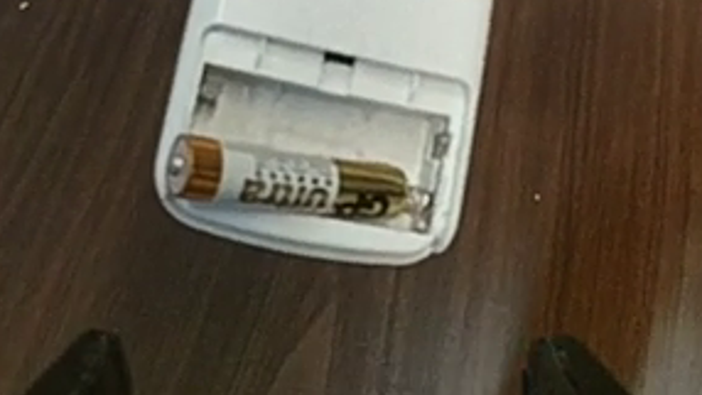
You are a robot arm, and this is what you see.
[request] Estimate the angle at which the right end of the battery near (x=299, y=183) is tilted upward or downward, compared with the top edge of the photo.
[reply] down by 7°
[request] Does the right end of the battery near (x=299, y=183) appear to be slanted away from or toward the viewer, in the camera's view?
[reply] away
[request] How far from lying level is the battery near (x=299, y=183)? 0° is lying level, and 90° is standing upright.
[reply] 44°
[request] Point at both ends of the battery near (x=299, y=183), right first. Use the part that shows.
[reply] (x=430, y=197) and (x=168, y=165)
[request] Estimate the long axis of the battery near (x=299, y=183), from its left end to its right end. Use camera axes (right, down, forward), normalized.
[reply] x=0.90, y=0.10, z=0.43
